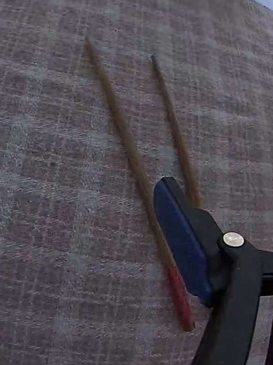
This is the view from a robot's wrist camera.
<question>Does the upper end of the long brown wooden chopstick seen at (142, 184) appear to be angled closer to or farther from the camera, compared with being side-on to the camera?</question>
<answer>farther</answer>
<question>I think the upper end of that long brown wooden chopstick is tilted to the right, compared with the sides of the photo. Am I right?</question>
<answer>no</answer>
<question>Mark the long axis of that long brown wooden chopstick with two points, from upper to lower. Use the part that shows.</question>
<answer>(87, 37) and (188, 331)</answer>
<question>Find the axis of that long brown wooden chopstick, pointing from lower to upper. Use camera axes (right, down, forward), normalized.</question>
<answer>(-0.33, -0.94, 0.12)</answer>
